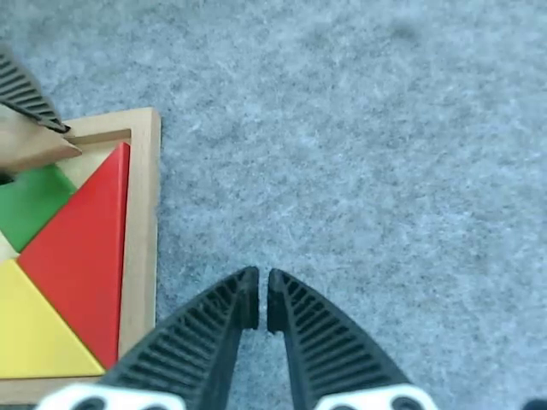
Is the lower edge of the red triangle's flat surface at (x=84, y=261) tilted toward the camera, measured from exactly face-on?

yes

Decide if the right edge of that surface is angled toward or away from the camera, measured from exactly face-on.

toward

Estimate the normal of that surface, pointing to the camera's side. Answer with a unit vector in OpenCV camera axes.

(-0.21, -0.24, -0.95)

